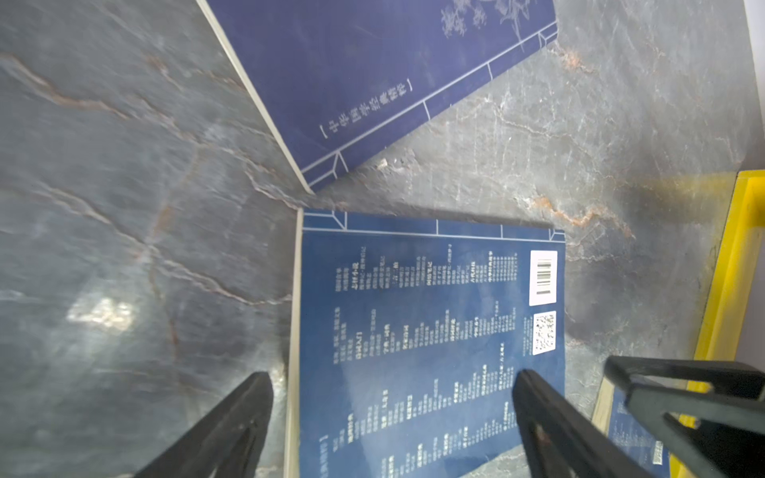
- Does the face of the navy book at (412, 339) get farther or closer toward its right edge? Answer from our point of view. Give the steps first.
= Normal (right, down, forward): [0.46, 0.03, -0.89]
Result: Farther
